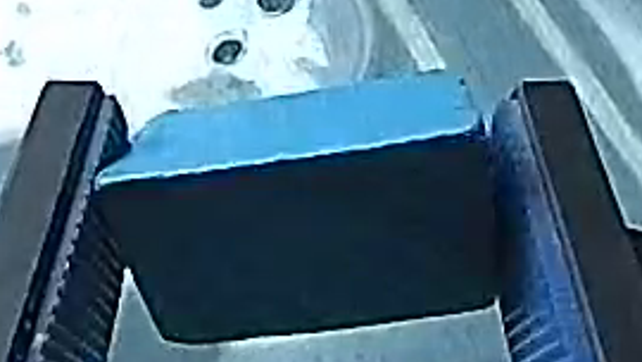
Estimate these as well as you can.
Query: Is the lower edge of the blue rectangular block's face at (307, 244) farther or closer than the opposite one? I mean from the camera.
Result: farther
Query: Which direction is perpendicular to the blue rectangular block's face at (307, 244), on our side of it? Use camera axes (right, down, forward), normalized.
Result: x=0.01, y=0.74, z=-0.68
